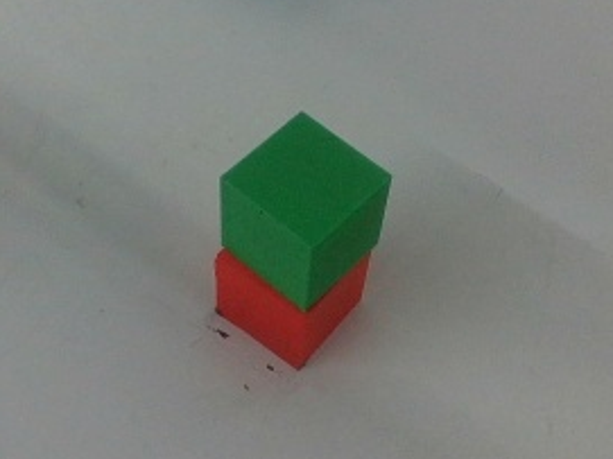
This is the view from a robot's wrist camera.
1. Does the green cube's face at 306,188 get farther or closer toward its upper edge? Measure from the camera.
farther
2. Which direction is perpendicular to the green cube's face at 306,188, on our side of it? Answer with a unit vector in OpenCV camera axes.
x=0.12, y=-0.52, z=-0.84
